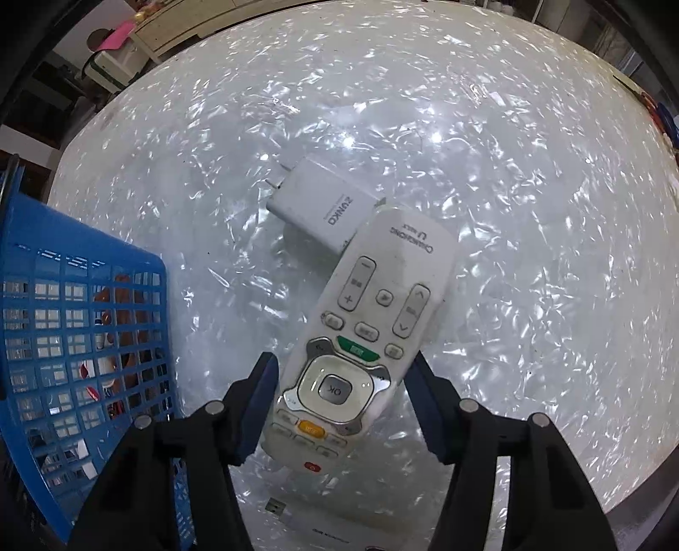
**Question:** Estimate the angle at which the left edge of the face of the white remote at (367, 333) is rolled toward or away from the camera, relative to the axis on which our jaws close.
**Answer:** 5° away from the camera

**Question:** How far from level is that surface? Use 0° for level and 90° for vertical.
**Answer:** 5°

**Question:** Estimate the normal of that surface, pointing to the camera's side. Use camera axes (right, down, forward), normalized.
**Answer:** (-0.08, -0.15, -0.98)

